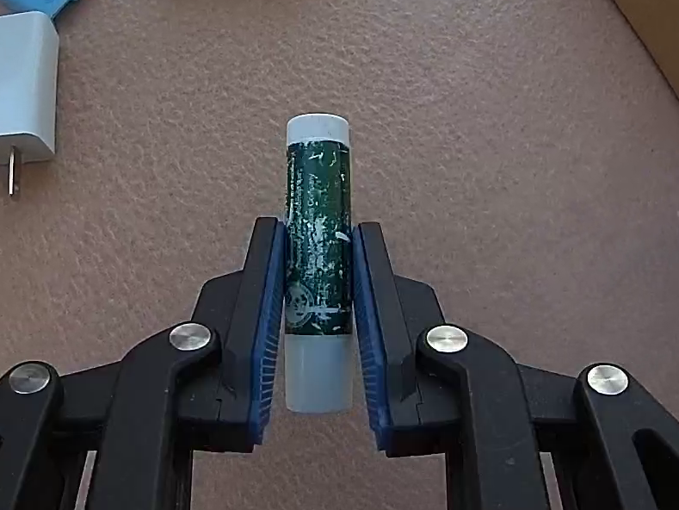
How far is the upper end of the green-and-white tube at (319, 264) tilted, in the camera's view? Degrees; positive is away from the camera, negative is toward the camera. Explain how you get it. Ends: upper (316, 114); lower (321, 413)
Axis, lower to upper (right, down, forward): [-0.03, -1.00, 0.08]
Result: 4
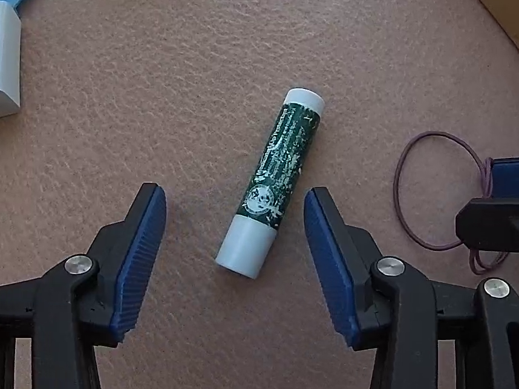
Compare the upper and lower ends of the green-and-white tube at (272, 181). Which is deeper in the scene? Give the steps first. Ends: upper (307, 90); lower (235, 272)
Axis, lower to upper (right, down, forward): [0.37, -0.91, 0.17]
Result: The upper end
